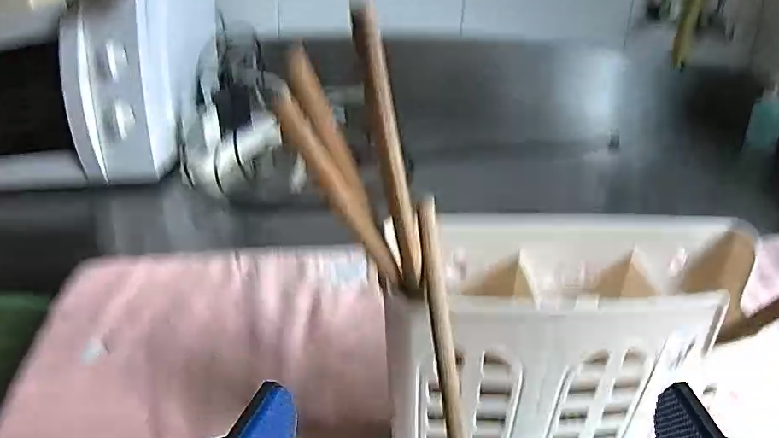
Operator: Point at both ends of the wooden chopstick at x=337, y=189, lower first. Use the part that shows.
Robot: x=402, y=284 and x=274, y=93
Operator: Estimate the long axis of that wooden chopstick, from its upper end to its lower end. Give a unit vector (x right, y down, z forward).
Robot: [0.41, 0.65, 0.64]
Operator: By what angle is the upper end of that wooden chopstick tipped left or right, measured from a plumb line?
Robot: left by 26 degrees
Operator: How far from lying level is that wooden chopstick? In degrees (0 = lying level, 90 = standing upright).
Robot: 62 degrees
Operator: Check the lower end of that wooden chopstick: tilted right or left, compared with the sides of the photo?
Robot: right
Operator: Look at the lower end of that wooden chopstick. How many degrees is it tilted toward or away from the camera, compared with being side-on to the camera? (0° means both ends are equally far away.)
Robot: away by 36 degrees
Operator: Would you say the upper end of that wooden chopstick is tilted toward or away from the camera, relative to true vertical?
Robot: toward
